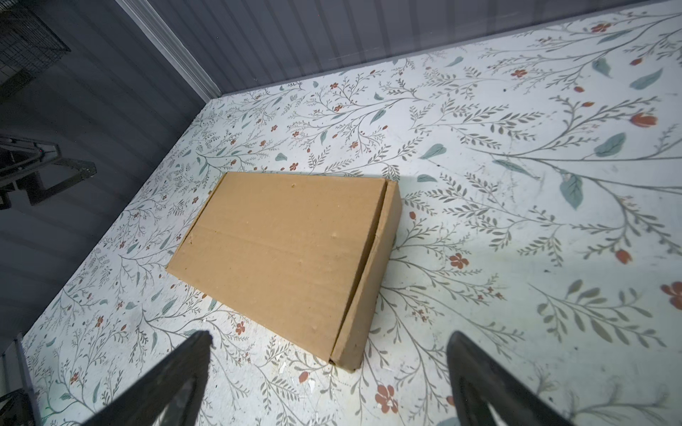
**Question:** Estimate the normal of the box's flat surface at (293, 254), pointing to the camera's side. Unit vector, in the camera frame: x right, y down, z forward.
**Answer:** x=-0.39, y=-0.50, z=-0.77

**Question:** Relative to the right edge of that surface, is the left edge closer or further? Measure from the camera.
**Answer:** further

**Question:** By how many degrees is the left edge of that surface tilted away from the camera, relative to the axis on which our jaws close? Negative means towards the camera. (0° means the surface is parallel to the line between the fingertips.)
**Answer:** 26

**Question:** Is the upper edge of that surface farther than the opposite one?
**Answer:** yes

